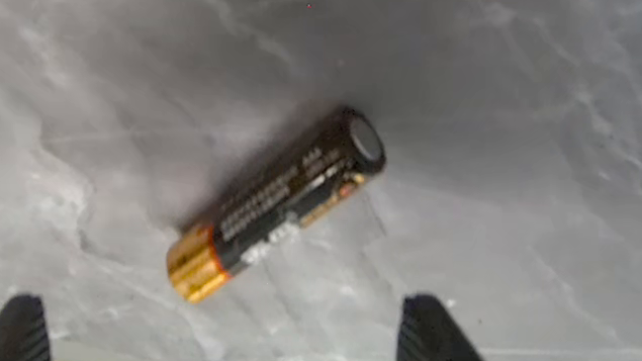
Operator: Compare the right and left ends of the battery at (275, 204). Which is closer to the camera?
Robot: right
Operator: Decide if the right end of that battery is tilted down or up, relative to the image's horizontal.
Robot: up
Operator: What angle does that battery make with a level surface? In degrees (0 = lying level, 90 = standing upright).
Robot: 2°
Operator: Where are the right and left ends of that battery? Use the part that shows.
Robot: (373, 128) and (172, 283)
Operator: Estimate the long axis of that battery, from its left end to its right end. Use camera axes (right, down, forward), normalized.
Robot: [0.72, -0.50, -0.48]
